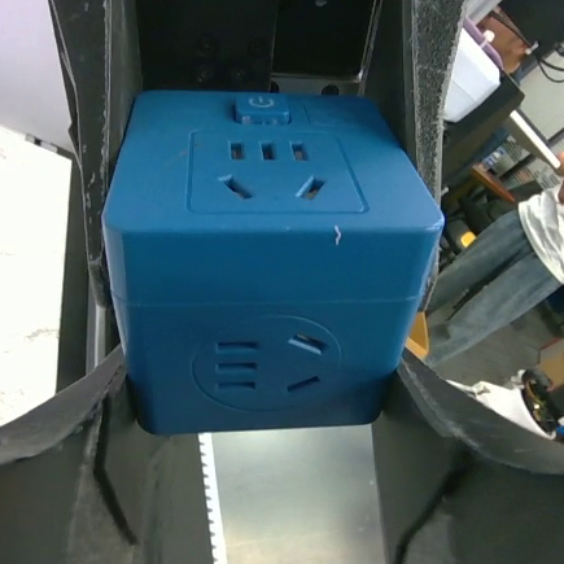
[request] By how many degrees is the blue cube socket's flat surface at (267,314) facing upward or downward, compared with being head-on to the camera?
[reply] 42 deg down
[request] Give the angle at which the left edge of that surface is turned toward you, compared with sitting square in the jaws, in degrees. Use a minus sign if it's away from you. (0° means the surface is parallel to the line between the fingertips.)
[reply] 7
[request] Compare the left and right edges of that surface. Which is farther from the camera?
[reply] right
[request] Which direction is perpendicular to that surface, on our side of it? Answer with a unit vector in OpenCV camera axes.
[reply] (0.13, 0.62, -0.77)
